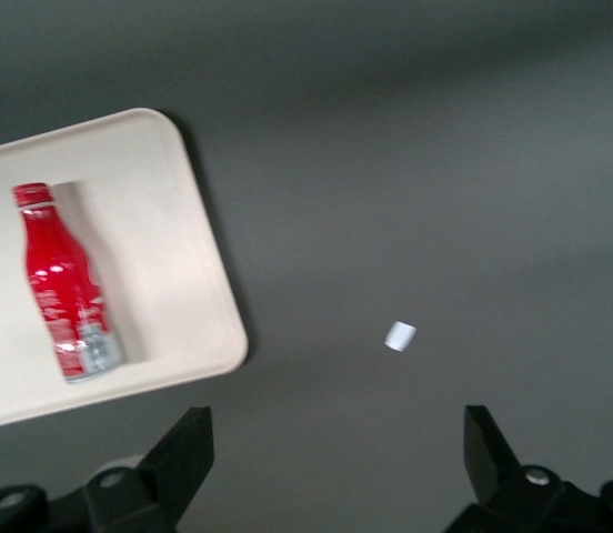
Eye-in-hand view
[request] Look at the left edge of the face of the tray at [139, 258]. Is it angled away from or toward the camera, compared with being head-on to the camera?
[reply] Away
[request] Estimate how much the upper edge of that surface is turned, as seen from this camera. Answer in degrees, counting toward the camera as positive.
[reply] 11
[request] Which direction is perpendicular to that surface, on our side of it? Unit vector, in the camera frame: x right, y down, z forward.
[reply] (-0.14, 0.19, -0.97)
